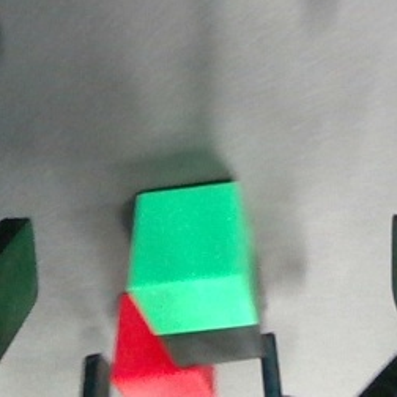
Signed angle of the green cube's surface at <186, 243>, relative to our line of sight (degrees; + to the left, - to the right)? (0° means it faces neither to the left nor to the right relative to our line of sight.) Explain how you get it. Normal (right, down, forward): (-0.16, -0.62, -0.77)
Result: 12
